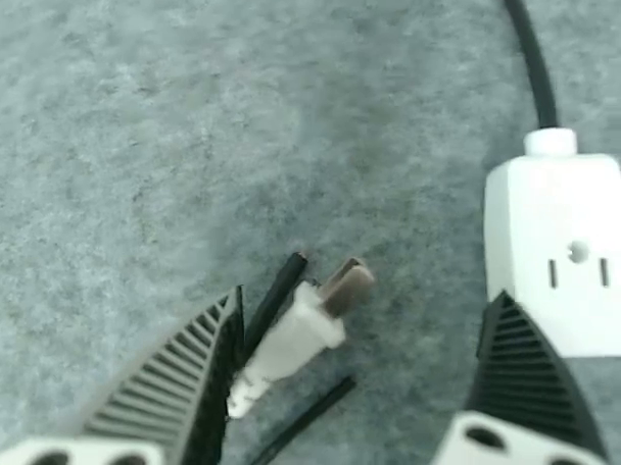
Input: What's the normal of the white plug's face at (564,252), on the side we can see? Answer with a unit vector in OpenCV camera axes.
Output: x=-0.02, y=-0.12, z=-0.99
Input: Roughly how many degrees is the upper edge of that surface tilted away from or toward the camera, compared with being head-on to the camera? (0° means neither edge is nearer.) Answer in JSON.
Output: {"direction": "away", "degrees": 6}
